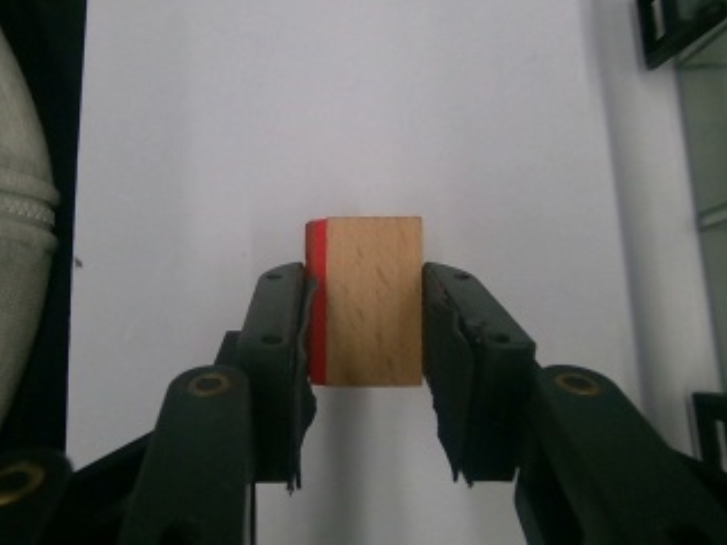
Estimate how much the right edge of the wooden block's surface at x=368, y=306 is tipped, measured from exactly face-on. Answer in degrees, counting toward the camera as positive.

-6

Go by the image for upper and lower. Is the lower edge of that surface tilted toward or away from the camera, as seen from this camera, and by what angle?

5° away from the camera.

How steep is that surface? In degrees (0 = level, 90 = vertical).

9°.

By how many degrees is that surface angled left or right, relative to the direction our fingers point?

0°.

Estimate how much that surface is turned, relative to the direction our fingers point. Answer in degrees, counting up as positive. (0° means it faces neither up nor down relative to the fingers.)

17

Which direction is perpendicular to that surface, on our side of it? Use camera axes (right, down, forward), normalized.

[0.10, 0.02, -0.99]

